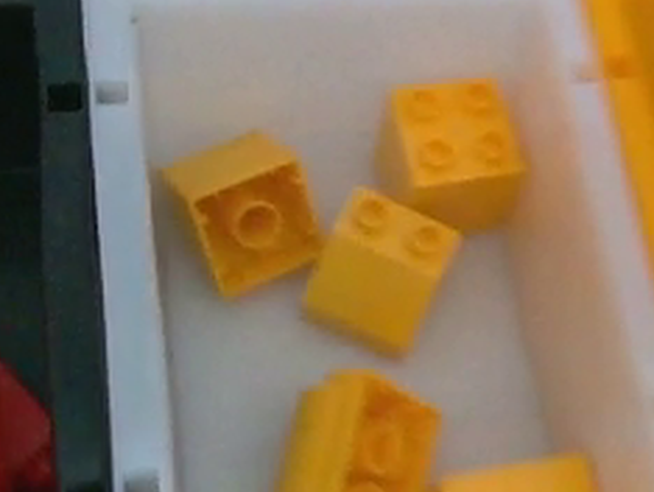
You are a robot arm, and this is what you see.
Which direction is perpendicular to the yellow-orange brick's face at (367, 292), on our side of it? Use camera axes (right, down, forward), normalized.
x=-0.32, y=0.42, z=-0.85

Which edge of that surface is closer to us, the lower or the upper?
the upper edge

